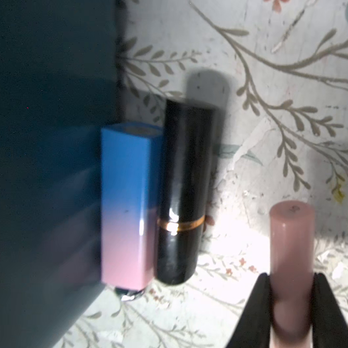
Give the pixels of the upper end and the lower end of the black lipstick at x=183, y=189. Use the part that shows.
x=193, y=102 and x=173, y=285
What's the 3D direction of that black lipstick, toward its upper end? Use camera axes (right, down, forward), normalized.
[0.07, -0.93, -0.37]
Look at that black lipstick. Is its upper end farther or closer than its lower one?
Closer.
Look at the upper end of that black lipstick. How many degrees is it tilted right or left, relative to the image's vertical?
6° right.
